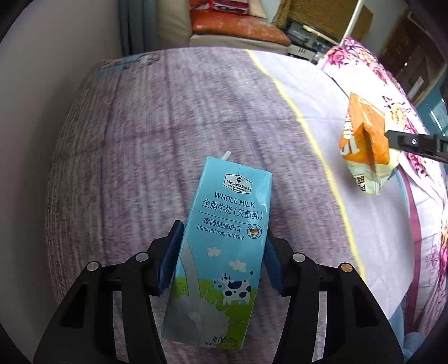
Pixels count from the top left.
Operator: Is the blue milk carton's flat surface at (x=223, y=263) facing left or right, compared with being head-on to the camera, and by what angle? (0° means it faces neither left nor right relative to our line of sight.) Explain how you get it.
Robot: Normal (right, down, forward): (0.14, -0.43, -0.89)
Result: Right by 8°.
